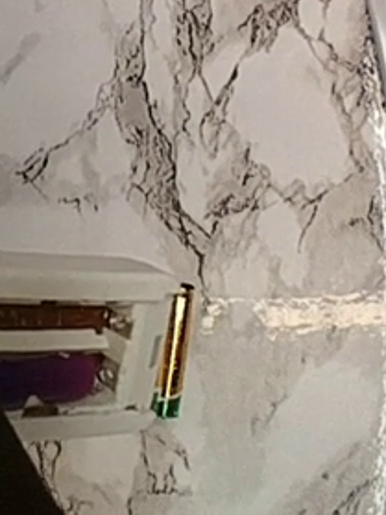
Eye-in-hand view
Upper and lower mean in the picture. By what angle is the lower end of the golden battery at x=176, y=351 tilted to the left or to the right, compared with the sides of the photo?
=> left by 8°
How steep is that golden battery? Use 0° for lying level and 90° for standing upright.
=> 1°
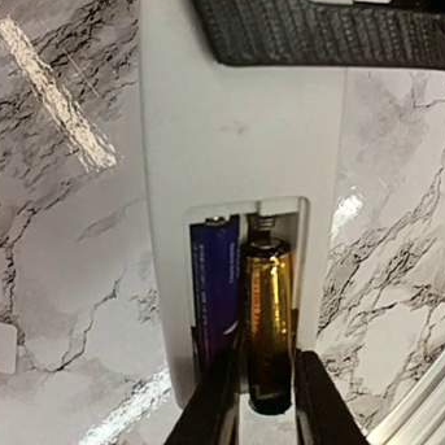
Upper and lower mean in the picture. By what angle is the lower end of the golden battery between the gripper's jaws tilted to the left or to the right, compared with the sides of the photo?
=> right by 1°
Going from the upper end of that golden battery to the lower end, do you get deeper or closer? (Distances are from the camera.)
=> deeper
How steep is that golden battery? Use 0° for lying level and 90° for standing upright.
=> 16°
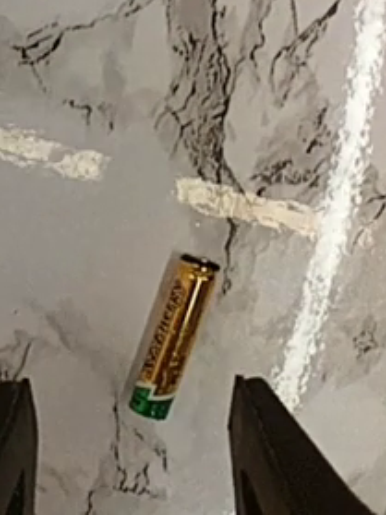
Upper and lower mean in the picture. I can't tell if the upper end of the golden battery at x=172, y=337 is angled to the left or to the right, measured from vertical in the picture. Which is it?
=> right
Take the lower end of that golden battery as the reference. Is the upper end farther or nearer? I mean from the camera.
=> nearer
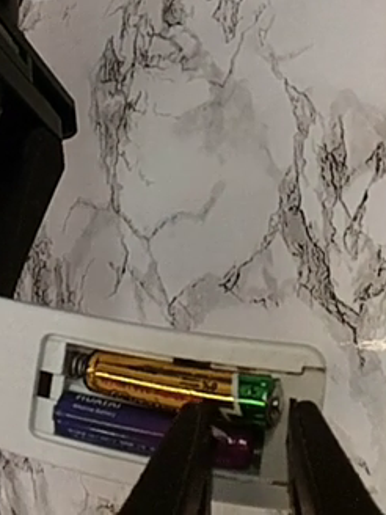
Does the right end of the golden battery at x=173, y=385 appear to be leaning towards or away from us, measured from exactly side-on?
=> towards
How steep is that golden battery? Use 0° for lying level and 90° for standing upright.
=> 11°
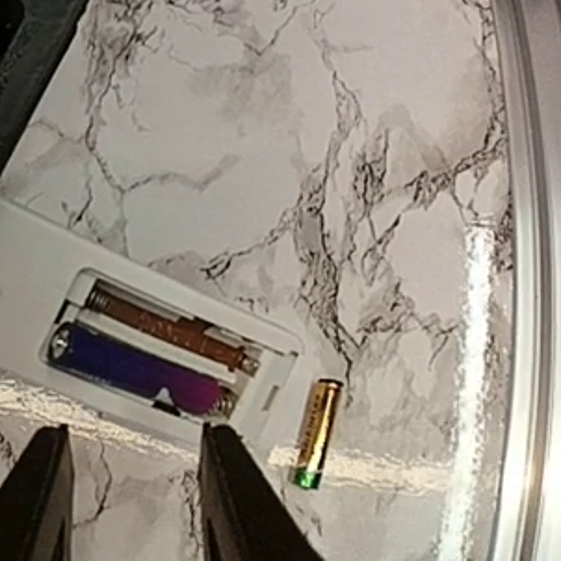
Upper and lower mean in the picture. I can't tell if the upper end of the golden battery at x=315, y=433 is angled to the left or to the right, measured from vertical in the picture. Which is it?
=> right
